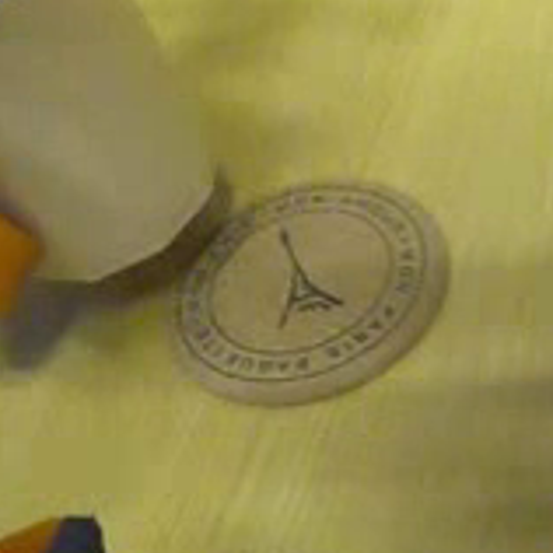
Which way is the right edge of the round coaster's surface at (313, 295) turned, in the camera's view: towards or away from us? towards us
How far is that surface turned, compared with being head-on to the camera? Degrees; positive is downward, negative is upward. -36
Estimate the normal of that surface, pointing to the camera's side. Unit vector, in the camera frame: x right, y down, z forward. [-0.35, -0.57, -0.74]
